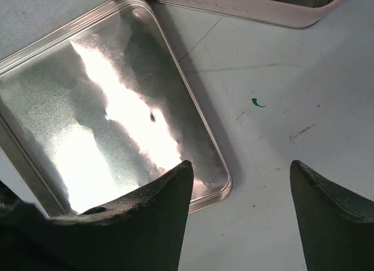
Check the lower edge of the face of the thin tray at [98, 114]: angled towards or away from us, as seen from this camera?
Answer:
Away.
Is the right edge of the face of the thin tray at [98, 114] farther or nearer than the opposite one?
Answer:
Nearer.
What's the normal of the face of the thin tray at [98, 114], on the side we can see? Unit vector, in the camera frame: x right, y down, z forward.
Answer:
x=-0.27, y=0.26, z=-0.93
